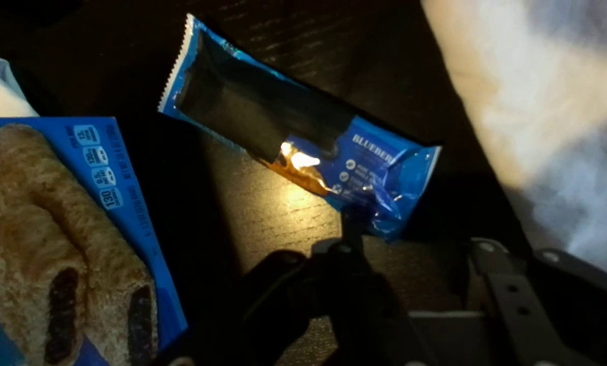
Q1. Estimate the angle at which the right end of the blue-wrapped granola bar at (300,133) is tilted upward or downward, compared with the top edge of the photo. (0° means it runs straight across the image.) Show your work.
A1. Ends: right (424,196); left (163,62)
Result: 27 degrees downward.

